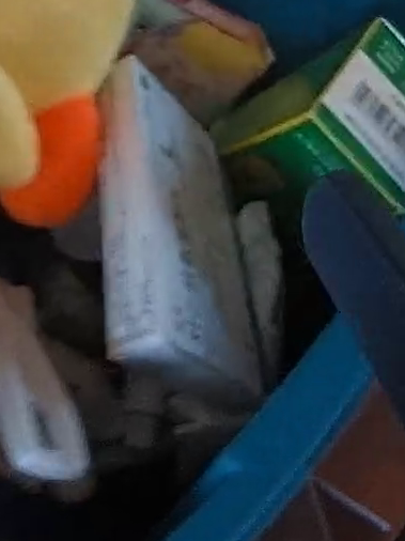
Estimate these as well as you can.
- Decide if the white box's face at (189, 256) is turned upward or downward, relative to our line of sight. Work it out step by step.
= Normal (right, down, forward): (0.81, -0.37, -0.46)
Result: Up.
